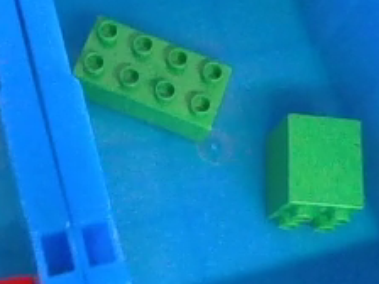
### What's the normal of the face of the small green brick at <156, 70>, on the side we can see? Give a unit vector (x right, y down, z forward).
(0.19, -0.33, -0.93)

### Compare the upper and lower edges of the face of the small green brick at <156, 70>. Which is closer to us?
the lower edge

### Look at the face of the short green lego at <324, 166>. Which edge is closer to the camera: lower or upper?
the lower edge

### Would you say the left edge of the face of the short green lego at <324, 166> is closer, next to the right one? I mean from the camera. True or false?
true

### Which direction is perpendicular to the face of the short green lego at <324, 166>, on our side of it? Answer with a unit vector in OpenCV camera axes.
(0.17, -0.32, -0.93)

